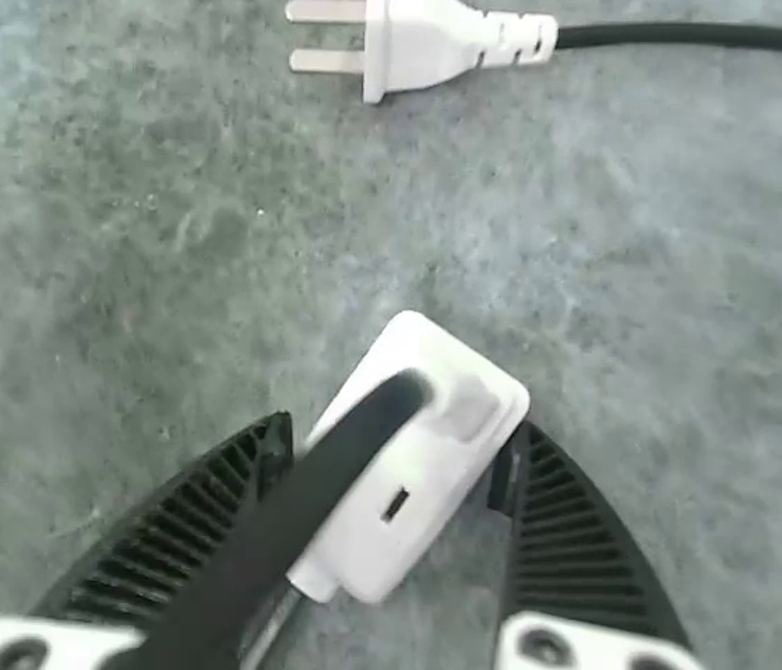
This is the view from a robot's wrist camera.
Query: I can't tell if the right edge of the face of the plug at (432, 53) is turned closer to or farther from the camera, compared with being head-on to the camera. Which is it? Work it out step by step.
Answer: Normal (right, down, forward): [0.10, 0.57, -0.82]
Result: farther
